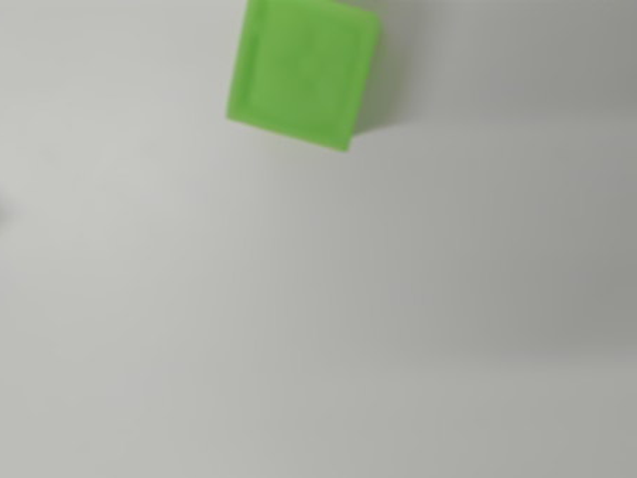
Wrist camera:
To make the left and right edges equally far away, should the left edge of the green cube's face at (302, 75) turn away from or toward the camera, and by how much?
turn it 1° toward the camera

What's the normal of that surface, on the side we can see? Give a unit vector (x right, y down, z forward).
x=0.00, y=0.26, z=-0.96

